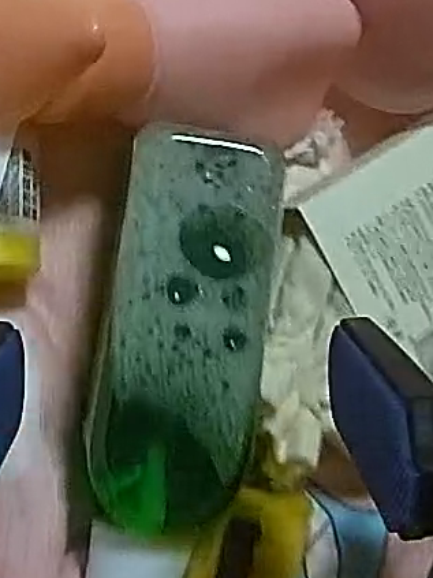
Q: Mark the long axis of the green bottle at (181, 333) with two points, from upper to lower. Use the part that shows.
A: (210, 131) and (151, 535)
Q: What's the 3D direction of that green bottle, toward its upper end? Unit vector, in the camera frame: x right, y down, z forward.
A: x=0.13, y=-0.98, z=0.13
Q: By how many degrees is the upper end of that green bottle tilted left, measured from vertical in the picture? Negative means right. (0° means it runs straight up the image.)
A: -8
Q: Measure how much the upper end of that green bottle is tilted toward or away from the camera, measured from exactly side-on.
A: 5 deg away
